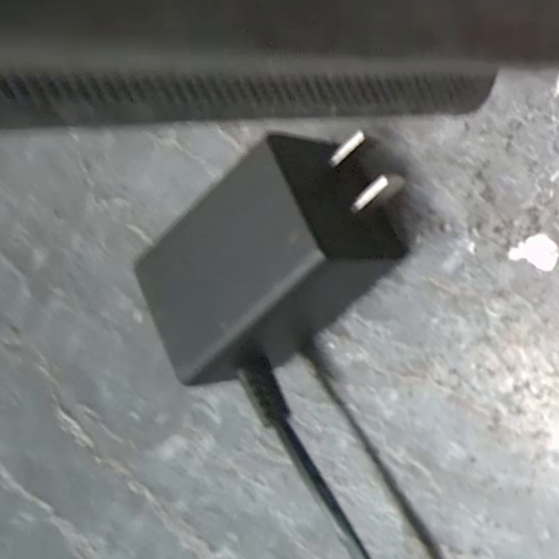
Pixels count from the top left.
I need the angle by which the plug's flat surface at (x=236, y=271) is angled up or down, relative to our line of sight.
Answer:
0 degrees.
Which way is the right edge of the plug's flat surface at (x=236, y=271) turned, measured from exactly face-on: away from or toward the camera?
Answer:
Toward.
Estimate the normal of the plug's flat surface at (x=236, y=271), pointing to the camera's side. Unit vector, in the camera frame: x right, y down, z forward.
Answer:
(-0.76, 0.01, -0.65)
